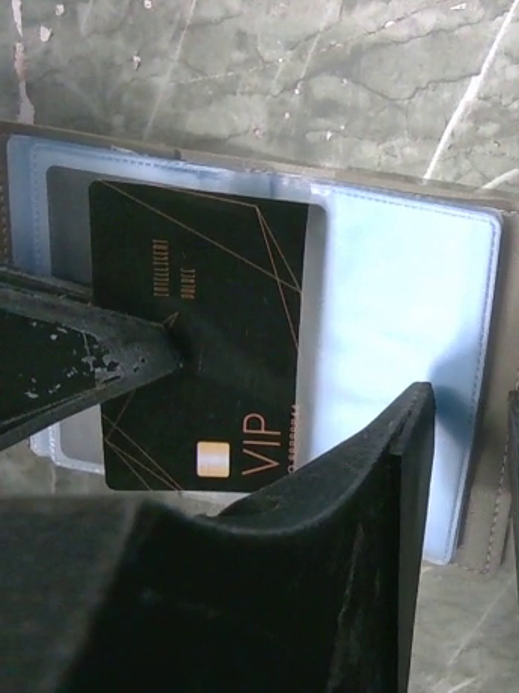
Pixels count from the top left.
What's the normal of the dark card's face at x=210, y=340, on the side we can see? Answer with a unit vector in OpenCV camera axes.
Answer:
(-0.19, 0.31, -0.93)
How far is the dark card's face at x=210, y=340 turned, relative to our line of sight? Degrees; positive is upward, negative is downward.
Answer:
-18
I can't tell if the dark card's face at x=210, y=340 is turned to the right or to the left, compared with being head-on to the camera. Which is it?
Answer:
To the left
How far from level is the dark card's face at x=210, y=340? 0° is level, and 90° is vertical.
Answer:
24°
